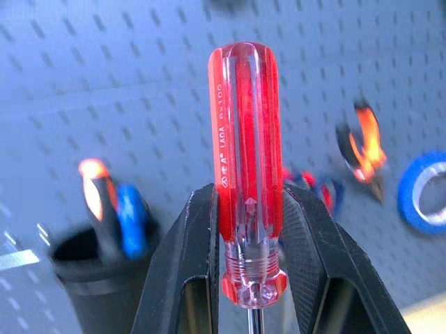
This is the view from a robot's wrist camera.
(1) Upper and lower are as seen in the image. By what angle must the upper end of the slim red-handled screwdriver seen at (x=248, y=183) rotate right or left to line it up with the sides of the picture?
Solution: turn it right by 2 degrees
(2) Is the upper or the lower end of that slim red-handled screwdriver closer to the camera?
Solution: upper
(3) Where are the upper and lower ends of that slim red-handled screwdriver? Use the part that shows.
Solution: (x=244, y=42) and (x=252, y=332)
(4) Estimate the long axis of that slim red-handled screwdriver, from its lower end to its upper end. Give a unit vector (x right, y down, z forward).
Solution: (-0.04, -0.99, -0.14)
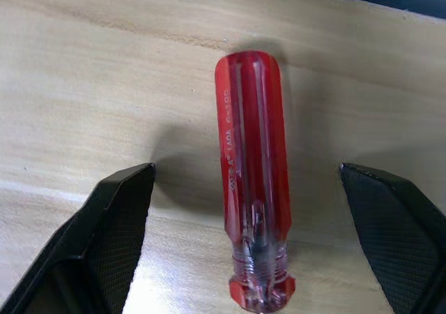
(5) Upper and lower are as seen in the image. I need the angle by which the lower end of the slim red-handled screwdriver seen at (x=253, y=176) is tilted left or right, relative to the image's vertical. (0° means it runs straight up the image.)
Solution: right by 4 degrees
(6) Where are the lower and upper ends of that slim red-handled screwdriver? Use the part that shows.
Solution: (x=264, y=312) and (x=243, y=51)
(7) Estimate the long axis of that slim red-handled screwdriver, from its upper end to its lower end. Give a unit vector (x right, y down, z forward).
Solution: (0.08, 1.00, 0.01)
